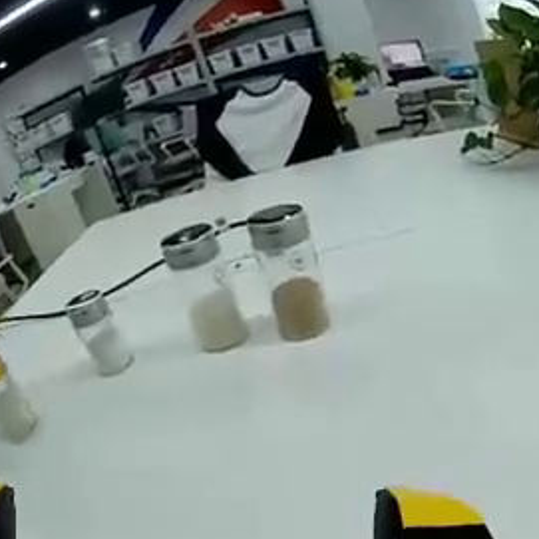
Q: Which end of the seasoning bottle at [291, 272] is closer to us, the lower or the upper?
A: upper
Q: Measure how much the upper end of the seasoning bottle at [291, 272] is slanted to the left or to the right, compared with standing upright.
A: 2° left
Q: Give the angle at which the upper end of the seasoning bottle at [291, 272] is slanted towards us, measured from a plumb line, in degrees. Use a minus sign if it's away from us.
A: -3
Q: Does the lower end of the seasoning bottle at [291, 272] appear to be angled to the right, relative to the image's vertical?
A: yes
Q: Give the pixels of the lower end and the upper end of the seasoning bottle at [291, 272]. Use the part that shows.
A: [309, 338] and [271, 206]
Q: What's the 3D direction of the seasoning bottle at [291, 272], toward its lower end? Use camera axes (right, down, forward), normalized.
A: x=0.28, y=0.88, z=0.37
